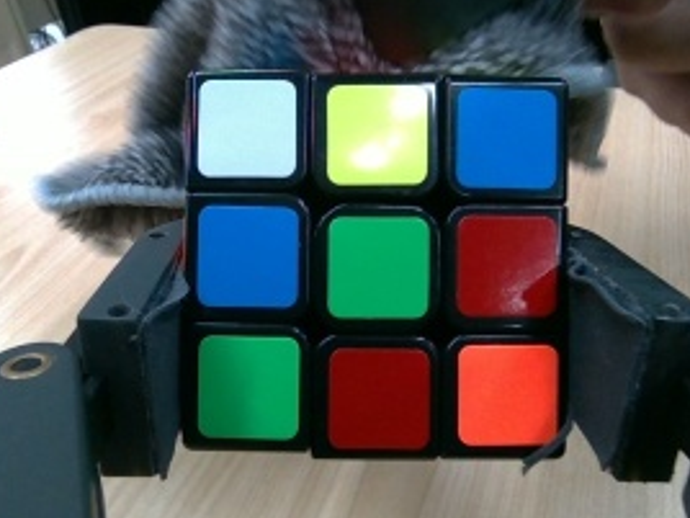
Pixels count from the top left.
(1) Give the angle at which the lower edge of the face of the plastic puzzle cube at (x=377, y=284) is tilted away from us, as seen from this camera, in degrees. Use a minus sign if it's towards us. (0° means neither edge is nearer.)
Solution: 5
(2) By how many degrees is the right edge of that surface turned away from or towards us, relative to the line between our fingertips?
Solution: 1° towards us
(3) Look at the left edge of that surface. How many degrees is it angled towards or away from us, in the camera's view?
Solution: 6° towards us
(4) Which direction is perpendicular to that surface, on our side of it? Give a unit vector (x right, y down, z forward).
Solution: (0.05, 0.04, -1.00)
